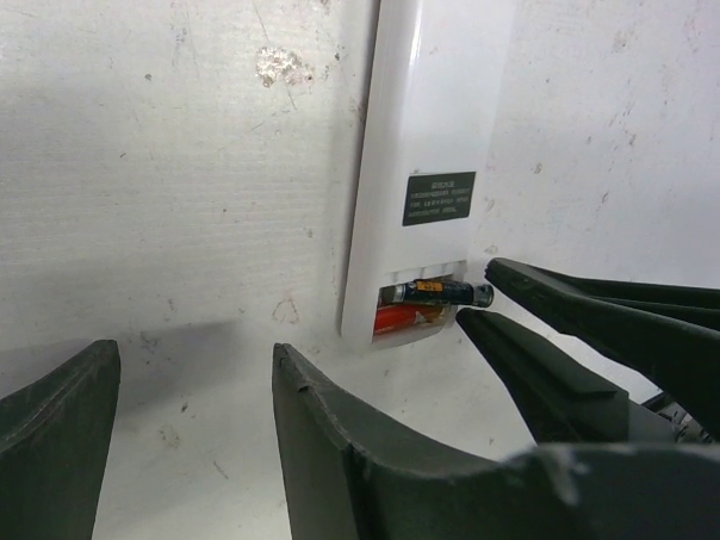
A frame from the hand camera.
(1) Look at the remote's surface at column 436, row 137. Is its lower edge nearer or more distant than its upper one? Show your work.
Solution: Normal (right, down, forward): [0.70, 0.27, -0.66]
Result: More distant
